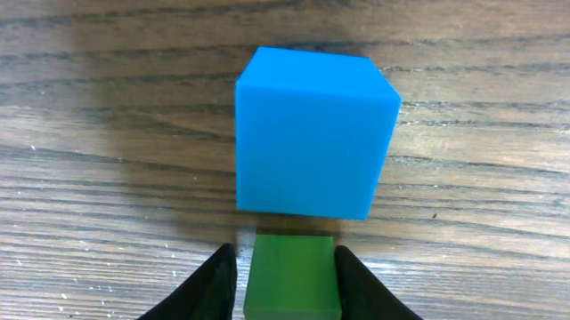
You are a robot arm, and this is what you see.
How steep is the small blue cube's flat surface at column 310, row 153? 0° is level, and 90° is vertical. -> 2°.
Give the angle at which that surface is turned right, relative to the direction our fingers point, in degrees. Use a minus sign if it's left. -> -3
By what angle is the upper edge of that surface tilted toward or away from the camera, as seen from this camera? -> 28° toward.
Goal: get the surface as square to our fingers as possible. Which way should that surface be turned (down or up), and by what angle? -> Turn it 2° up.
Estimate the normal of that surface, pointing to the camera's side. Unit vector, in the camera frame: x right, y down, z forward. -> x=-0.07, y=0.49, z=-0.87
